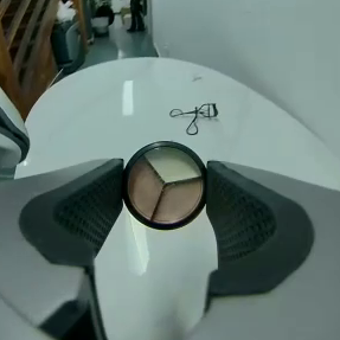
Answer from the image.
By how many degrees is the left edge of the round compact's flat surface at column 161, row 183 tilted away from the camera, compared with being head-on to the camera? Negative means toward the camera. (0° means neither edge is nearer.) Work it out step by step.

Normal (right, down, forward): (0.08, -0.19, -0.98)
Result: -2

